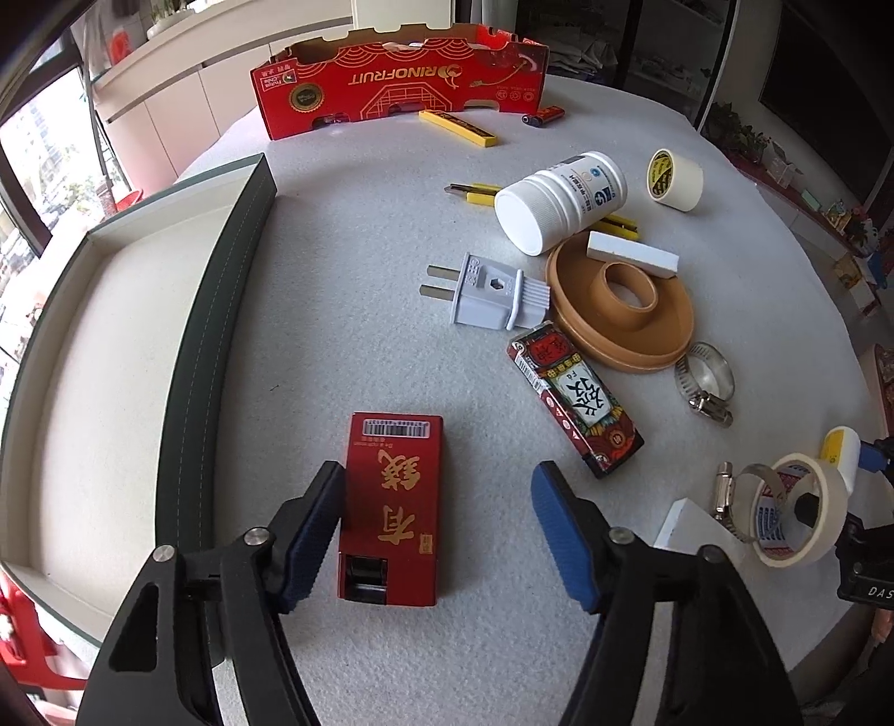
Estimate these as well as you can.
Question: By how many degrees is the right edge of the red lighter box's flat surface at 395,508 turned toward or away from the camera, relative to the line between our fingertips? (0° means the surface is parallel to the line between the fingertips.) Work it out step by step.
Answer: Normal (right, down, forward): (0.03, -0.46, -0.89)
Line between the fingertips: (1.00, 0.01, 0.04)
Result: 1 degree toward the camera

